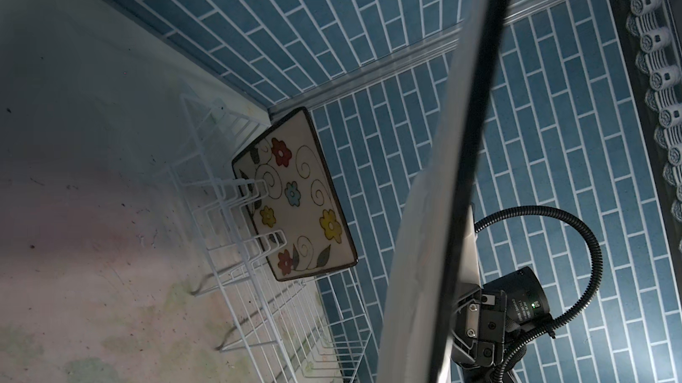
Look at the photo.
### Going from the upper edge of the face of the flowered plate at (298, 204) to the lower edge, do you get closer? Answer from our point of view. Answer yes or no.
No.

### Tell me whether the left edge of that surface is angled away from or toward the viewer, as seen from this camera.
Away from the viewer.

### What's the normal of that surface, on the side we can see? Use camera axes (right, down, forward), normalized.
[-0.62, 0.18, -0.76]

